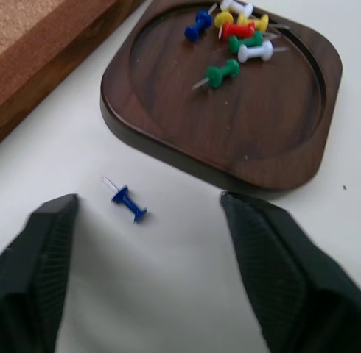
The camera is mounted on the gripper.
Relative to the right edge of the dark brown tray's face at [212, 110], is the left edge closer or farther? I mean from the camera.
closer

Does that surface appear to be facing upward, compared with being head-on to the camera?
yes

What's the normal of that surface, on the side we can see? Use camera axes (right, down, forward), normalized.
(0.27, -0.40, -0.87)

